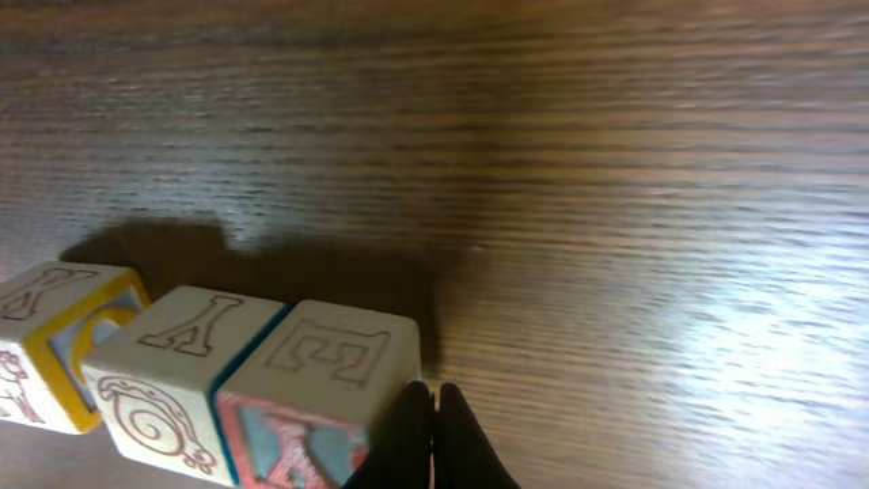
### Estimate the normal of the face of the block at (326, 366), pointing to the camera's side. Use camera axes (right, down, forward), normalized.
x=-0.01, y=-0.86, z=-0.50

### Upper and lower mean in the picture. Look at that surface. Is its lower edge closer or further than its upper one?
closer

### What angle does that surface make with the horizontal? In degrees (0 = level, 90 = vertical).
84°

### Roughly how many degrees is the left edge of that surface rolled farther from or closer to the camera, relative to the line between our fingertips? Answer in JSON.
{"direction": "farther", "degrees": 1}

